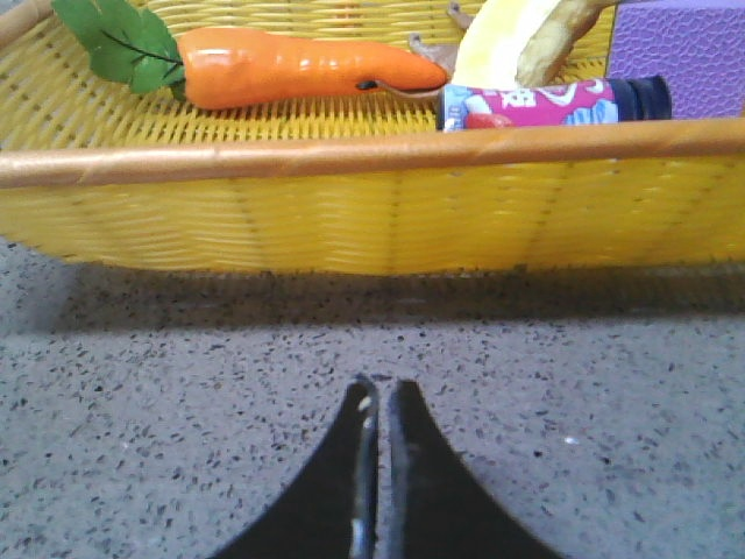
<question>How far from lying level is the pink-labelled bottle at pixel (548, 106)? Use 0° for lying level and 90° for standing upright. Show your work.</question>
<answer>Ends: left (438, 114); right (672, 97)
Axis, right to left (right, down, forward): (-0.99, 0.04, 0.09)
Up: (-0.01, -0.75, -0.66)
Result: 5 degrees.</answer>
